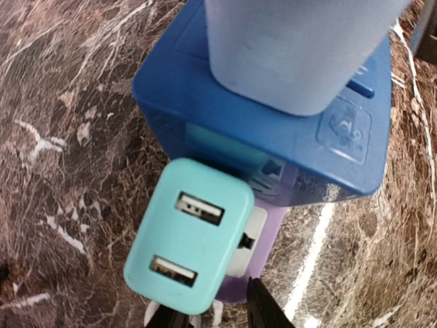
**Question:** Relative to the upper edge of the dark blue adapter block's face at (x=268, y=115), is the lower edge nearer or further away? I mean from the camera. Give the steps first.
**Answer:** Normal (right, down, forward): x=0.04, y=-0.14, z=-0.99
Result: Nearer.

